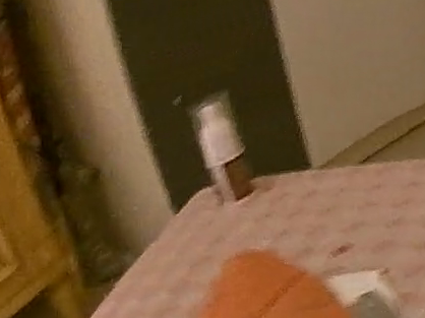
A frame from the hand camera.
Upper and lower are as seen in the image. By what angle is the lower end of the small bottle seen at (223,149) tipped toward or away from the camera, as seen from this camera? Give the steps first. Ends: lower (239,200); upper (207,99)
Axis, upper to lower (right, down, forward): (0.35, 0.93, 0.15)
Result: 8° away from the camera
